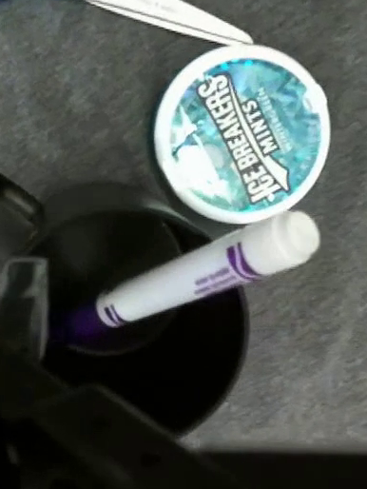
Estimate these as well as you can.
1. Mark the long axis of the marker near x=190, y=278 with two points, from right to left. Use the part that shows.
x=317, y=226 and x=67, y=329
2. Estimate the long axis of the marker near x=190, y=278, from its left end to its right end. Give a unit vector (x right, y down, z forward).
x=0.61, y=-0.30, z=-0.73
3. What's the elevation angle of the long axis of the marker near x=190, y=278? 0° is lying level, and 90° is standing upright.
49 deg
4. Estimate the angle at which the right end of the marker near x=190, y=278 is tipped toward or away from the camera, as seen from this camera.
Toward by 50 deg
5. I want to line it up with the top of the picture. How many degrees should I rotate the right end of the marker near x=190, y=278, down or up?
Turn it down by 22 deg
